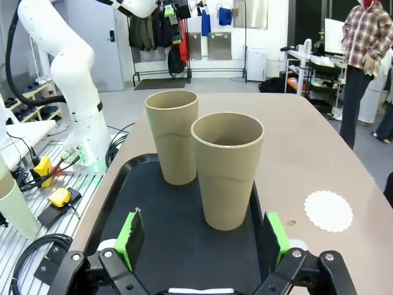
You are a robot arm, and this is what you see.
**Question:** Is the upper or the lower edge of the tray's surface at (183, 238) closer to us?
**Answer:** Lower

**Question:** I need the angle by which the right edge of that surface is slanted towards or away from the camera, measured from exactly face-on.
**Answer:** Towards by 6 deg

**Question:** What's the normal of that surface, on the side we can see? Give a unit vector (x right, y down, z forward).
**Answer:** x=-0.05, y=-0.83, z=-0.55

